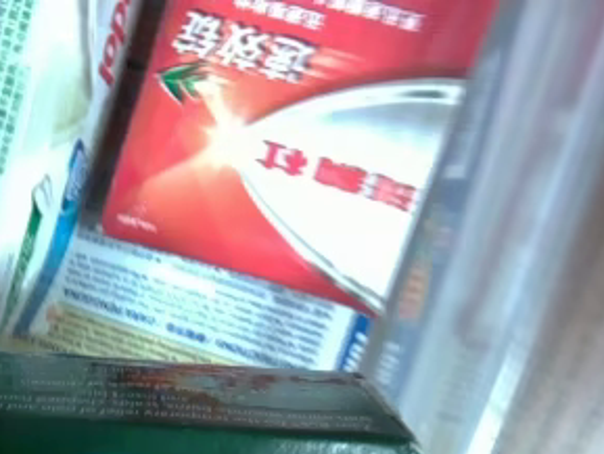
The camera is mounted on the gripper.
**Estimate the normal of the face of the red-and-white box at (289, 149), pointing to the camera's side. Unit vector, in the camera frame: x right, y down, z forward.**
(0.14, 0.02, -0.99)

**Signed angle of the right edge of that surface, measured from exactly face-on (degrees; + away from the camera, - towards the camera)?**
7

